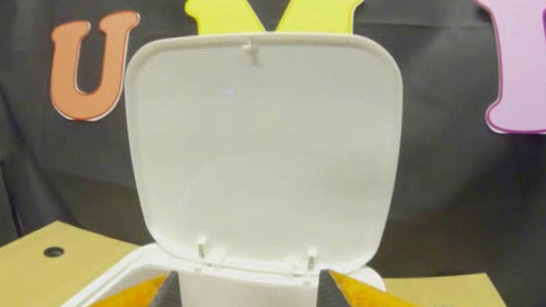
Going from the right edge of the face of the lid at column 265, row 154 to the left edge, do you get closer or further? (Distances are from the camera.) Further.
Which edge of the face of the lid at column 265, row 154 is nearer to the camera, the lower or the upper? Upper.
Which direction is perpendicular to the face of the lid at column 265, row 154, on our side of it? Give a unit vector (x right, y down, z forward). x=-0.19, y=0.30, z=-0.93
